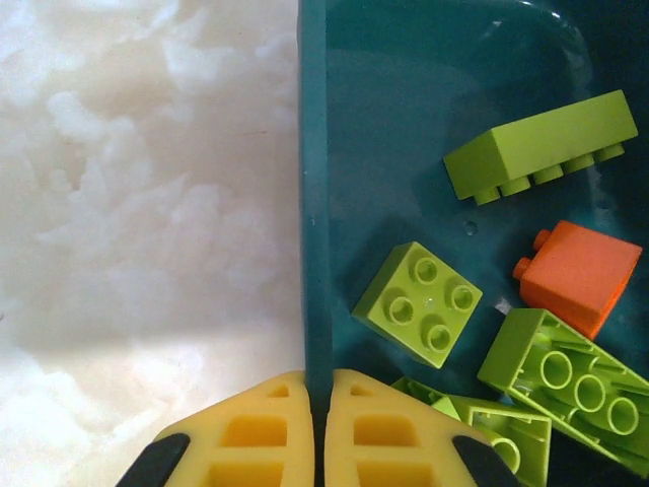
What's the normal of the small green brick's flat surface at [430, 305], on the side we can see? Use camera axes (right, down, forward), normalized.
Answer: (0.16, -0.16, -0.97)
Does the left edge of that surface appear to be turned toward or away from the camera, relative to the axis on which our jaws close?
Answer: toward
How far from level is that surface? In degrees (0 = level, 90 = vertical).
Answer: 1°
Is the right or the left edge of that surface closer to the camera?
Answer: left
